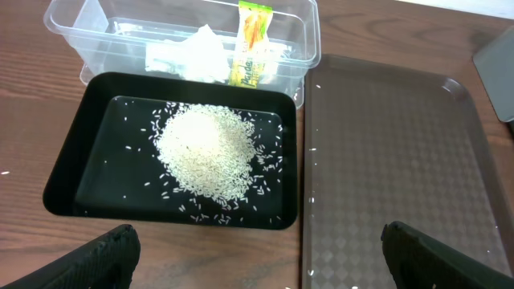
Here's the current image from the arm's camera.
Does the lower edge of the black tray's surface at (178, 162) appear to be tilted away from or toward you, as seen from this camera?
Toward
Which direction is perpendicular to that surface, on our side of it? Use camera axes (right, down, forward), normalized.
[0.13, -0.42, -0.90]
